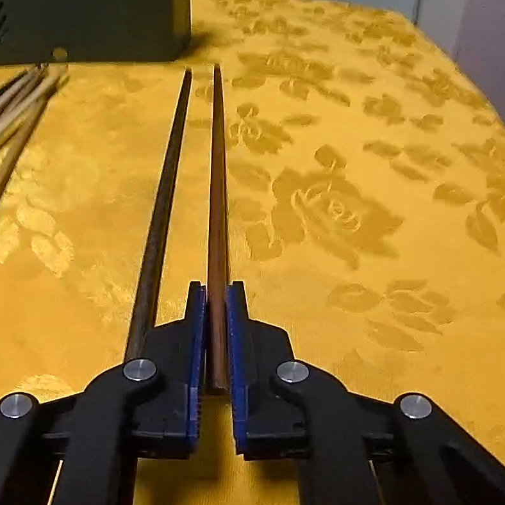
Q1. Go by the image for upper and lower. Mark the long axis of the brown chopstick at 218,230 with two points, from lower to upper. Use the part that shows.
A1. 217,394 and 218,65

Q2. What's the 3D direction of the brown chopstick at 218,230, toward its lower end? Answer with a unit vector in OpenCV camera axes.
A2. (0.06, 0.71, -0.70)

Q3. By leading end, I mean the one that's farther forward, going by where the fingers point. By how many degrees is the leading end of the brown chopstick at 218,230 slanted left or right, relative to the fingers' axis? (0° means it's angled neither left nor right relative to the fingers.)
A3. 0°

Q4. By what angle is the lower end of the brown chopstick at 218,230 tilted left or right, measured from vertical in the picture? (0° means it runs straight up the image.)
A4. 0°

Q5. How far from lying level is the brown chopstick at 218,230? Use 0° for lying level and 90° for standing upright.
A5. 3°

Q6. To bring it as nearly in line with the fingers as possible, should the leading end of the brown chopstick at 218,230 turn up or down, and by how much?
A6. turn it down by 23°

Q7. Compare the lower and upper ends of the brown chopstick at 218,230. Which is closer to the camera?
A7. lower

